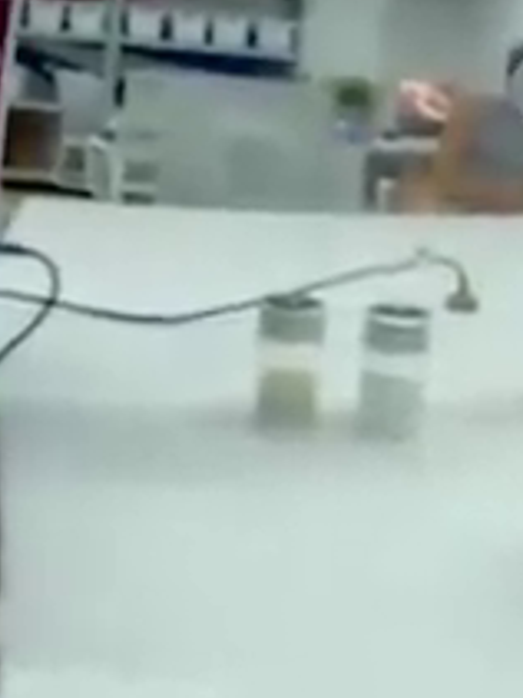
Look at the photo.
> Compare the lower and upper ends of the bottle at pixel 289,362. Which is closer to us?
Upper.
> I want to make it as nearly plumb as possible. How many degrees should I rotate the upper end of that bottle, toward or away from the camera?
0 deg.
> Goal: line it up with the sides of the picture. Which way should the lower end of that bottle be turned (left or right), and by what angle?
Turn it right by 3 deg.
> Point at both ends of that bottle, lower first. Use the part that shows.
286,429 and 293,295
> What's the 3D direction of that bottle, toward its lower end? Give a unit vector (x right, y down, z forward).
(-0.05, 0.92, 0.38)
